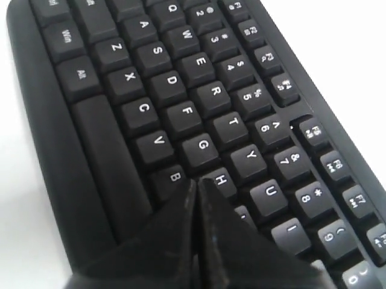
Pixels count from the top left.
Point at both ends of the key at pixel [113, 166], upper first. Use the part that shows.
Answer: [88, 98] and [138, 235]
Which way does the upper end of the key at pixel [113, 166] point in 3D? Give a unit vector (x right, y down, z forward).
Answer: (-0.40, -0.88, 0.26)
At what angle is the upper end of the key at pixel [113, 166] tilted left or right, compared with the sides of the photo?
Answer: Left by 20 degrees.
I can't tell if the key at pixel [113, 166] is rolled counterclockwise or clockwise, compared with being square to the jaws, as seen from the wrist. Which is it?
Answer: Counterclockwise.
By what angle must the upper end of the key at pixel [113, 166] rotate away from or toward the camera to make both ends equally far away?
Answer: Turn it toward the camera by 18 degrees.
